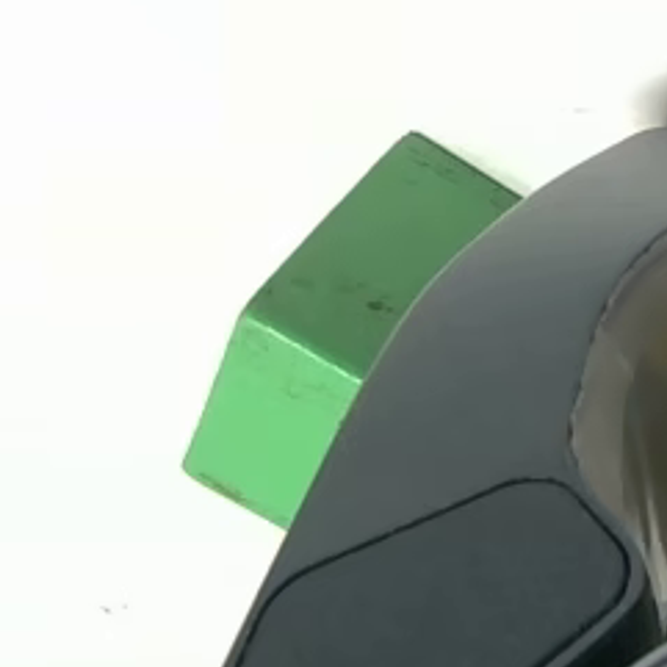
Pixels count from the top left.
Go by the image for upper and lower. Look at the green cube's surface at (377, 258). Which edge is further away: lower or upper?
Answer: The upper edge
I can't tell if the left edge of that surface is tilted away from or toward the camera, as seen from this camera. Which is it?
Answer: Toward the camera
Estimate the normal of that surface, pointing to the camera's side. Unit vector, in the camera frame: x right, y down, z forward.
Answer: x=0.08, y=-0.56, z=-0.83
